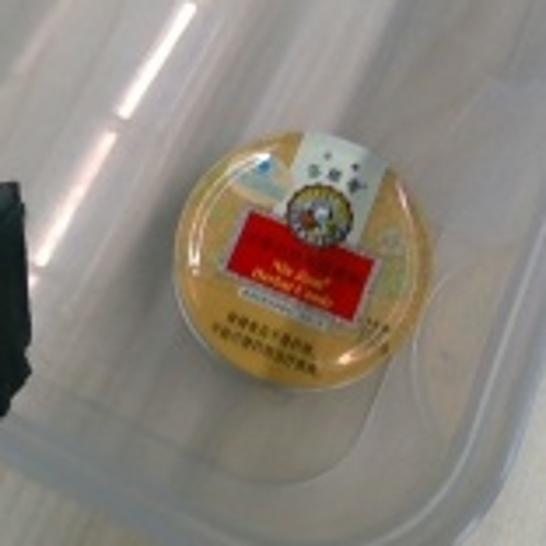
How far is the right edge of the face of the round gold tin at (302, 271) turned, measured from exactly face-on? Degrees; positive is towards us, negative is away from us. -6
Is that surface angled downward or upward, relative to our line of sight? Up
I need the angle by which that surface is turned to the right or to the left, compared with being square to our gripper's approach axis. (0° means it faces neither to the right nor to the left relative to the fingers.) Right by 1 degree
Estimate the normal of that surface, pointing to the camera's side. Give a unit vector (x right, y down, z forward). (0.07, -0.18, -0.98)
